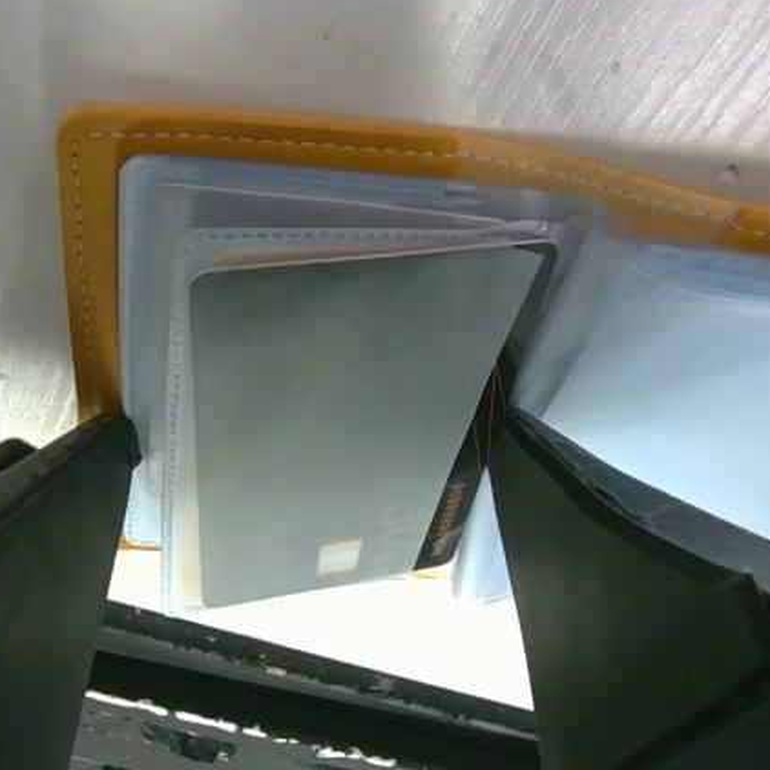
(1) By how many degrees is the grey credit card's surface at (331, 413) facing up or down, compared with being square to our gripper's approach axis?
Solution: Up by 15°
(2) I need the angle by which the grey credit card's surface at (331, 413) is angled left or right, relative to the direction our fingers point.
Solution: Right by 7°
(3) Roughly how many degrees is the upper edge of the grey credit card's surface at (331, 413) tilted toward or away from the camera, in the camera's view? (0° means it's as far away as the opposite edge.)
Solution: Toward the camera by 42°
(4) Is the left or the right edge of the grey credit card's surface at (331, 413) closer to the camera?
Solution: The left edge
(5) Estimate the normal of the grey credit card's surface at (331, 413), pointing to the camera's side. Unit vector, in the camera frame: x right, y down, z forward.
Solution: [0.19, 0.64, -0.75]
